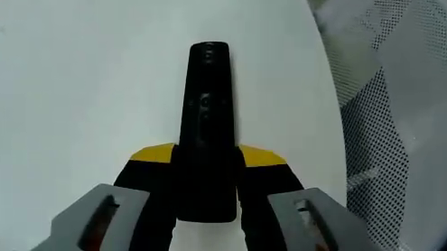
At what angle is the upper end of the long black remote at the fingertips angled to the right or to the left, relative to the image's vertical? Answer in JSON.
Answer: {"direction": "none", "degrees": 0}
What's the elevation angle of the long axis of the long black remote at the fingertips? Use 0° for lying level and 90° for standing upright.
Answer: 1°
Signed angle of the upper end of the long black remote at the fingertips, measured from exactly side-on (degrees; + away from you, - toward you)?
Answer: 27
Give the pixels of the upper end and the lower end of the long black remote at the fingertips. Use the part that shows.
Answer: (207, 41) and (206, 222)
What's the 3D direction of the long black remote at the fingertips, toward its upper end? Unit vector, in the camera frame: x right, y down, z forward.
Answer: x=-0.04, y=-0.92, z=0.39
